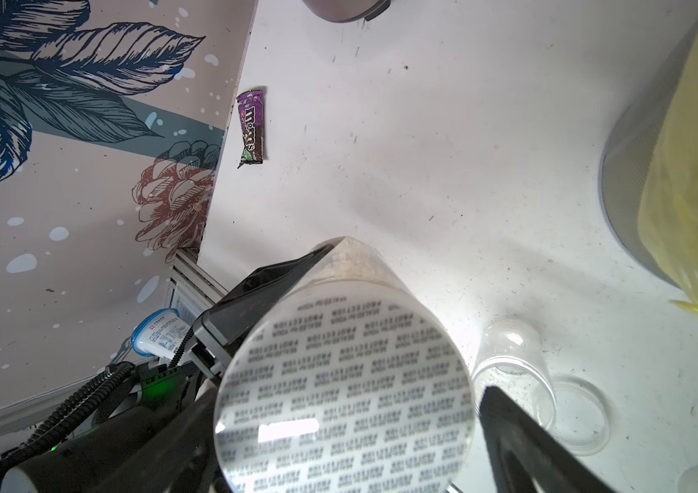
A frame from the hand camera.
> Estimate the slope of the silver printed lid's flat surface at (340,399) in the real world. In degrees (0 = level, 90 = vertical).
33°
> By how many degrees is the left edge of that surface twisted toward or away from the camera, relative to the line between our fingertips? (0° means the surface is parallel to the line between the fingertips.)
Toward the camera by 4°
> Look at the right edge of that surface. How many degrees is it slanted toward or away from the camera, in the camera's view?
Away from the camera by 2°
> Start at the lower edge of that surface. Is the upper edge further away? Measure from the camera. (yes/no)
No
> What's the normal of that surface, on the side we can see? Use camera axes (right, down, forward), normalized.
[0.05, 0.14, -0.99]
